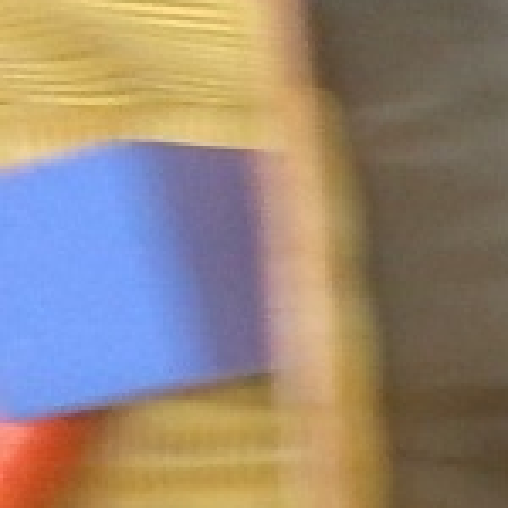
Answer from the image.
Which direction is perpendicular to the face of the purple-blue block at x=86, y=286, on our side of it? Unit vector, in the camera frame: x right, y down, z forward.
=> (-0.61, 0.02, -0.79)
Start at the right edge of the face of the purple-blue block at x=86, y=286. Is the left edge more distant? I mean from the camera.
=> Yep
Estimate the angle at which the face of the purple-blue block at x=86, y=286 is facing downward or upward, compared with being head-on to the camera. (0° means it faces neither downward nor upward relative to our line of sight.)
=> 3° downward
